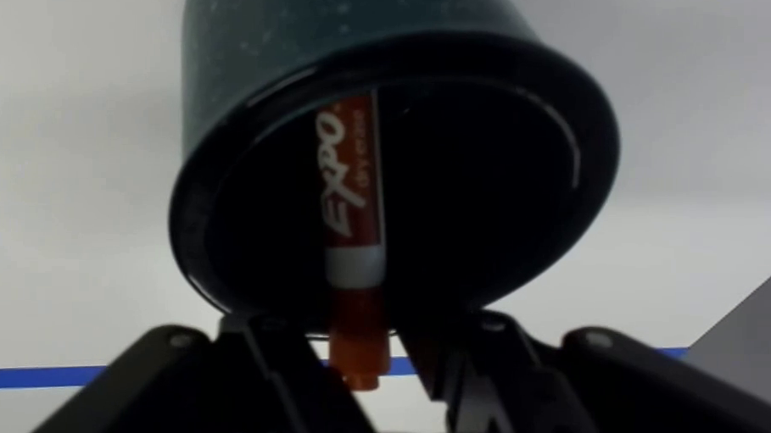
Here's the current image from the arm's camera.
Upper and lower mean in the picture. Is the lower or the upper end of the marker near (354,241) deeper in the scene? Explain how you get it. Ends: lower (363,390); upper (344,94)
Axis, upper to lower (right, down, forward): (0.06, 0.99, 0.11)
Result: Lower.
